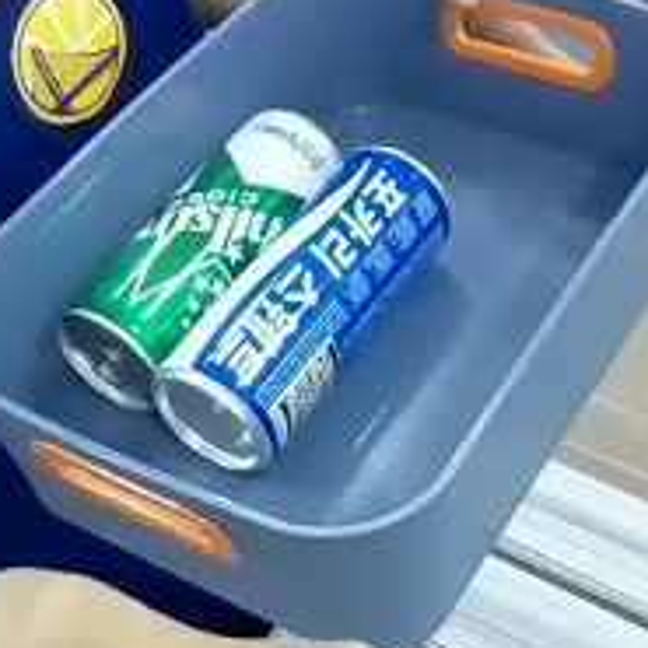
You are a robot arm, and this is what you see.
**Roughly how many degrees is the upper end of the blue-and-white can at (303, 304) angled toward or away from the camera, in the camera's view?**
Away from the camera by 31 deg.

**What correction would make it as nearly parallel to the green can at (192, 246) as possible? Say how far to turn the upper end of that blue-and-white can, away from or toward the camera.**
0 deg.

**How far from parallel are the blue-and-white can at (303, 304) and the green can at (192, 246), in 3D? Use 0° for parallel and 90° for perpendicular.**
2 deg.

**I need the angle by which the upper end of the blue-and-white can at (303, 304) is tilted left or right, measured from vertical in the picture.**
Right by 39 deg.

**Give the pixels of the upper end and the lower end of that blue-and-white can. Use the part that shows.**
(421, 164) and (189, 447)

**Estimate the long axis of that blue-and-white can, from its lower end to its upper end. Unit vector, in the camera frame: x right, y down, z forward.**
x=0.54, y=-0.68, z=0.50

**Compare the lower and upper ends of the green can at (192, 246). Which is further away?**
The upper end.

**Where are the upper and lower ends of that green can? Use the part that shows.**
(314, 124) and (74, 371)

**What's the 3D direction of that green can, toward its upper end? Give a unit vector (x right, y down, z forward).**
x=0.56, y=-0.66, z=0.50

